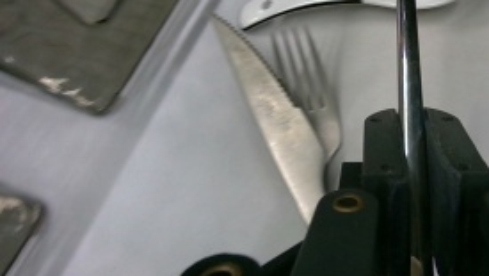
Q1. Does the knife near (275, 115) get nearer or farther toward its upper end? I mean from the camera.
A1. Farther

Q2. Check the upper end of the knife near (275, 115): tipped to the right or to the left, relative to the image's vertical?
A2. Left

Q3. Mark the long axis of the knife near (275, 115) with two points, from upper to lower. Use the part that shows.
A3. (222, 13) and (326, 211)

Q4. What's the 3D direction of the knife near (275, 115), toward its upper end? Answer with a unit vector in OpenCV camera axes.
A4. (-0.38, -0.82, 0.44)

